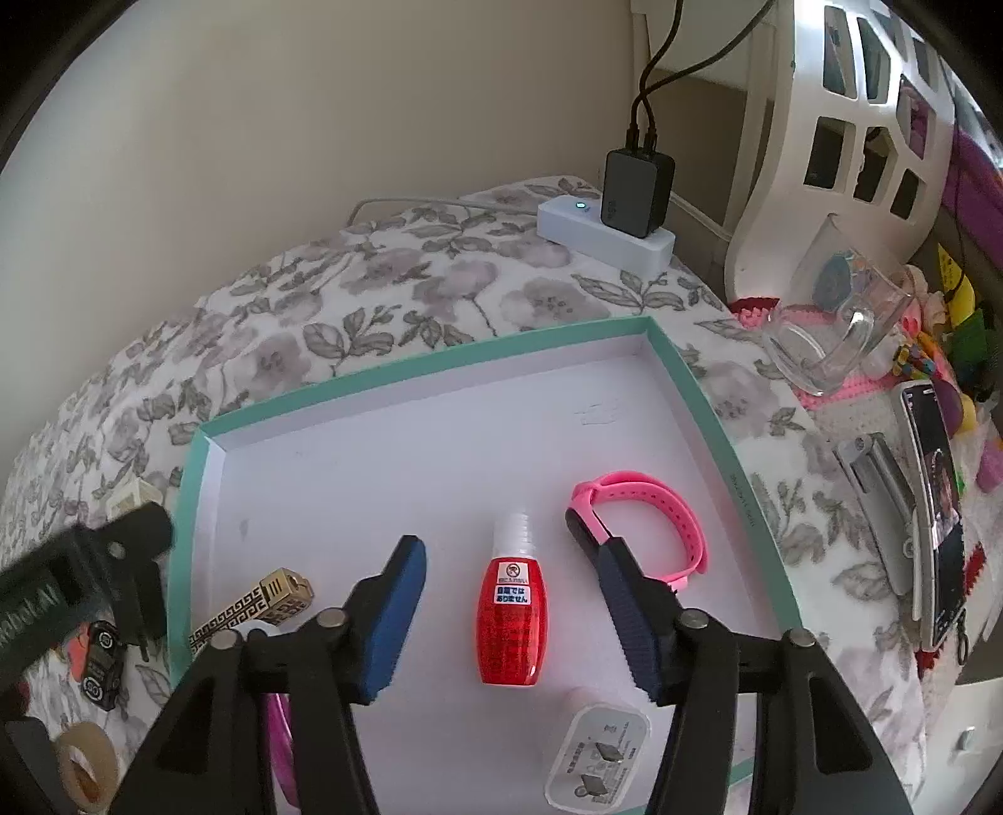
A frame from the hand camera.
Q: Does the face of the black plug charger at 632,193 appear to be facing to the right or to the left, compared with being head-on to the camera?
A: Left
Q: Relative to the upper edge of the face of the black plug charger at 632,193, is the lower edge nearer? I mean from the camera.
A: No
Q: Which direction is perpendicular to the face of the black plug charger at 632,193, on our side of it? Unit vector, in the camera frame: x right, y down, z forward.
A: (-0.59, 0.67, -0.45)
